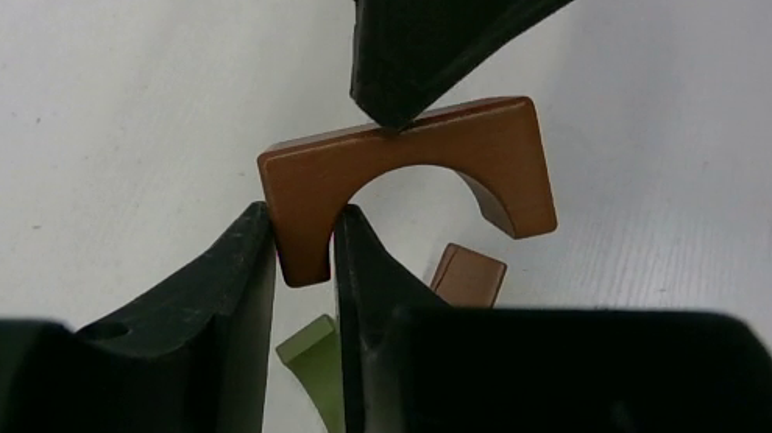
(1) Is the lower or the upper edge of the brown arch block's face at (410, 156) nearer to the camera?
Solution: upper
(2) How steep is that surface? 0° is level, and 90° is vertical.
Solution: 41 degrees
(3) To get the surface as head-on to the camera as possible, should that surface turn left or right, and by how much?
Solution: turn it 16 degrees left
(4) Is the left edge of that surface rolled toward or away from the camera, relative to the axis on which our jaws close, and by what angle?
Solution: 8 degrees toward
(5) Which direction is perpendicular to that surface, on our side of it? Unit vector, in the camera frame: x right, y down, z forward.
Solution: [0.23, 0.34, -0.91]
